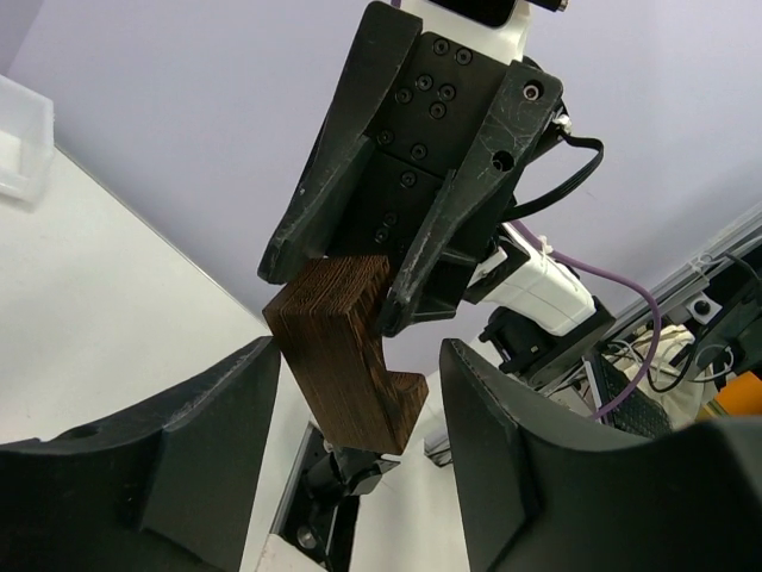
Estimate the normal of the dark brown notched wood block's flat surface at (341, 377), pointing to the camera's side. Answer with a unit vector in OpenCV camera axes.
(-0.37, 0.58, -0.72)
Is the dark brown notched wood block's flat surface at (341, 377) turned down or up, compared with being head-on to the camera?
down
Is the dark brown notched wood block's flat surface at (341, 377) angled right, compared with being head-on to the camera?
nope
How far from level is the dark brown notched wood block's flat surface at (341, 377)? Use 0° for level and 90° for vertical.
68°
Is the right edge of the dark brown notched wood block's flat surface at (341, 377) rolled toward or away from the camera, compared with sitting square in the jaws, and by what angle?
22° toward
